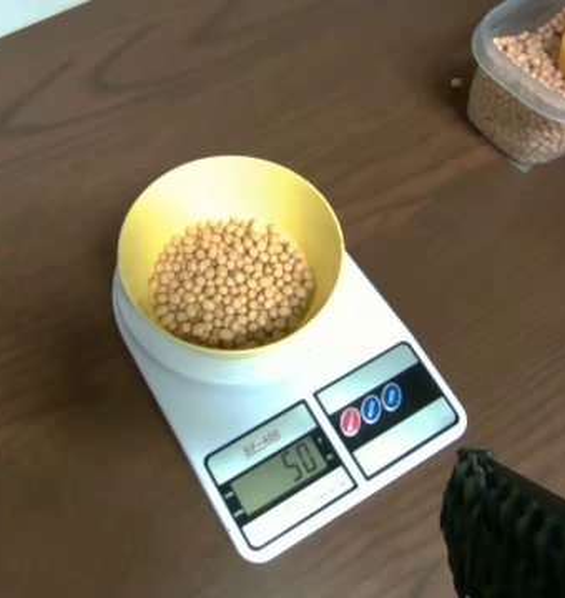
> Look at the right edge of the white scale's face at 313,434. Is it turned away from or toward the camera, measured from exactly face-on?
Away
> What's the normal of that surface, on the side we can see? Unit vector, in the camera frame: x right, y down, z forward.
(0.15, -0.36, -0.92)
